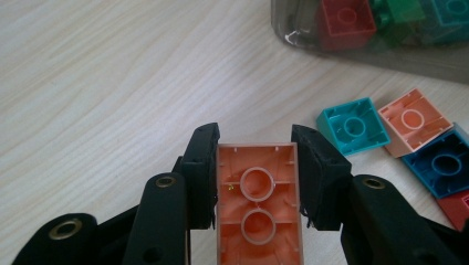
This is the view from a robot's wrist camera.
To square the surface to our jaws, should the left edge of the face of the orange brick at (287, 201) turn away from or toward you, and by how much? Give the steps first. Normal (right, down, forward): x=-0.02, y=-0.21, z=-0.98
Line between the fingertips: x=1.00, y=0.00, z=0.00
Result: Turn it 1 degree toward me.
